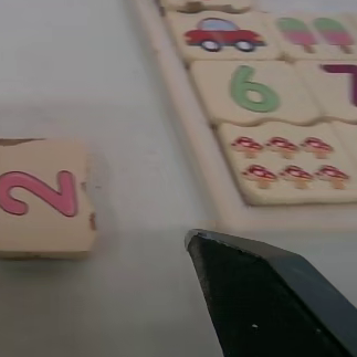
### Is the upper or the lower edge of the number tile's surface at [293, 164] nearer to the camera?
lower

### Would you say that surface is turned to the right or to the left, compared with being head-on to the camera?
right

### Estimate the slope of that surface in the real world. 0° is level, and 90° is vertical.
2°

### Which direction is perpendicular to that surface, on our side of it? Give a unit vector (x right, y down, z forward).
[0.37, -0.54, -0.76]

